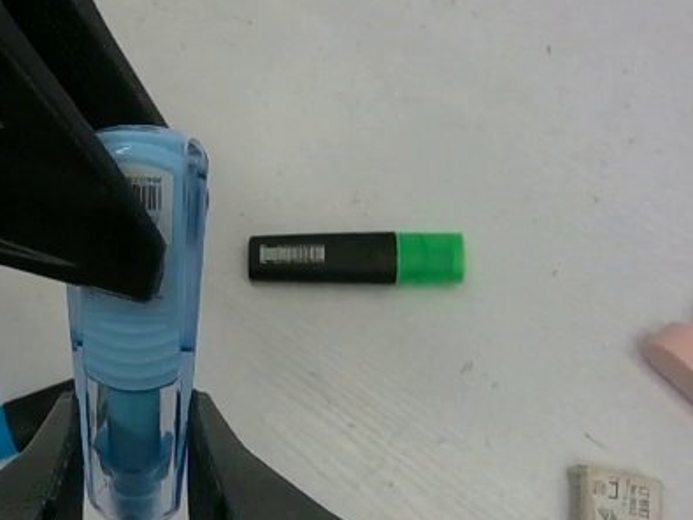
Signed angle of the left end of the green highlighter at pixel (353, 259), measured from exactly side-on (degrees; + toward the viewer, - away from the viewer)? 4
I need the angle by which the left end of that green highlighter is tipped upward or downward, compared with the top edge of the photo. 1 degree up.
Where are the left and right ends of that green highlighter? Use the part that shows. (249, 257) and (464, 261)
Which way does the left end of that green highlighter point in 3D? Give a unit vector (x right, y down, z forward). x=-1.00, y=-0.03, z=-0.06
